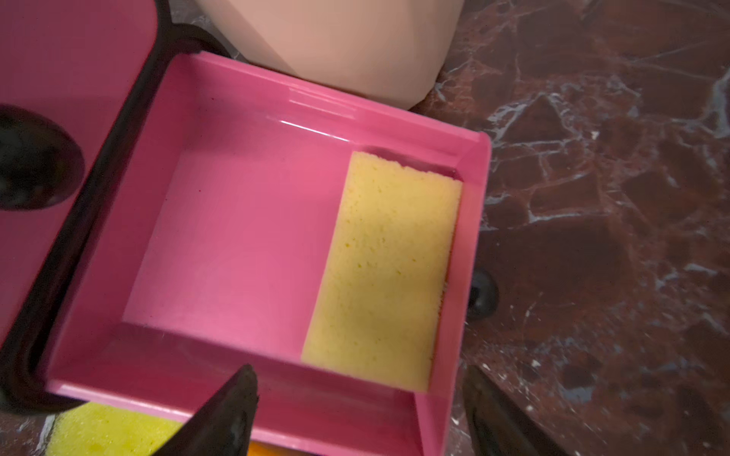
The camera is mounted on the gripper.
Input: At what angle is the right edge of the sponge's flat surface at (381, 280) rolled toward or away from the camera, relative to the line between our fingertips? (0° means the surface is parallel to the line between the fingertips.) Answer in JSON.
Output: {"direction": "away", "degrees": 4}
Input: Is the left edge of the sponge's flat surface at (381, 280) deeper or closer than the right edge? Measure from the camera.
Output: closer
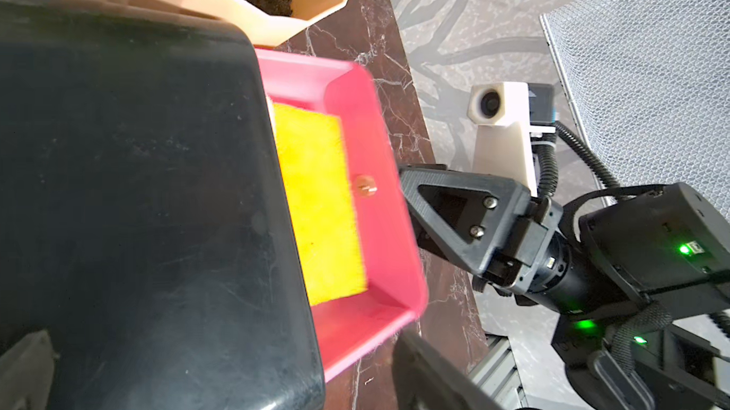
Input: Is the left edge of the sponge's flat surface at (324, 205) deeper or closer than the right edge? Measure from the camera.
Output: closer
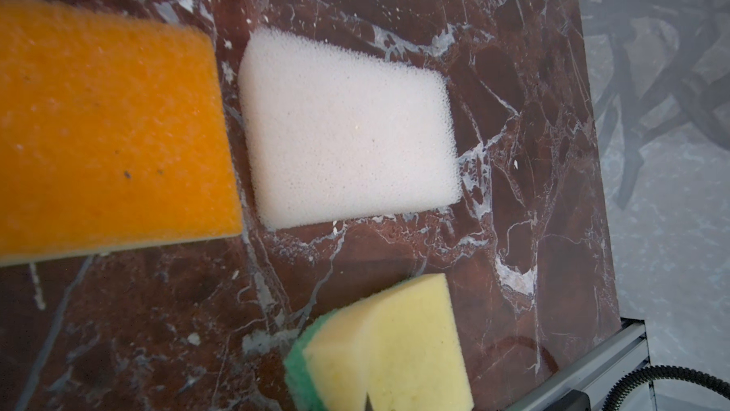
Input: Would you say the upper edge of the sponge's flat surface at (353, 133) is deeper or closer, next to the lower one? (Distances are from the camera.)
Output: deeper
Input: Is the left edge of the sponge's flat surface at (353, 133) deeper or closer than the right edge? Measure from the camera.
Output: closer
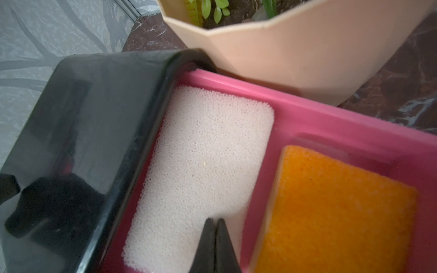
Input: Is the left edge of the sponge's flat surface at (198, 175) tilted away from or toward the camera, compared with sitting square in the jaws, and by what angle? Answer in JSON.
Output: {"direction": "away", "degrees": 4}
